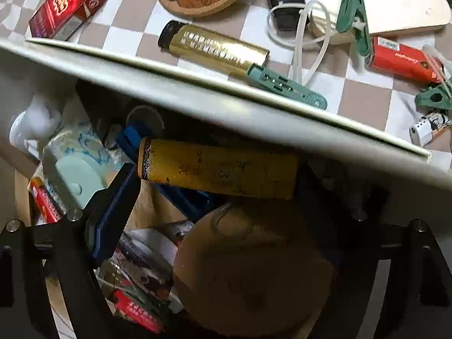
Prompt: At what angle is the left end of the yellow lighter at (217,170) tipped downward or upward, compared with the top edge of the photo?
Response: Upward by 7°

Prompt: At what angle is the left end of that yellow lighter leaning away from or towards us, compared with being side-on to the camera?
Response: Away from us by 2°

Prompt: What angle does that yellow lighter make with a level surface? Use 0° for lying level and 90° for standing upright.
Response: 10°

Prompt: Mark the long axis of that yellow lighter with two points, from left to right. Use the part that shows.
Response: (137,158) and (297,178)

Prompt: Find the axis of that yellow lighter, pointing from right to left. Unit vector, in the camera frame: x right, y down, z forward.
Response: (-0.99, -0.12, 0.00)

